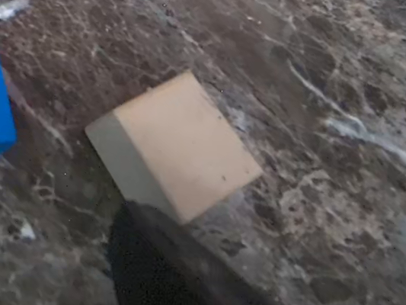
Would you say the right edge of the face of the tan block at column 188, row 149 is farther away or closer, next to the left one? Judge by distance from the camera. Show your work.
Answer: Normal (right, down, forward): [0.56, -0.26, -0.78]
Result: farther away
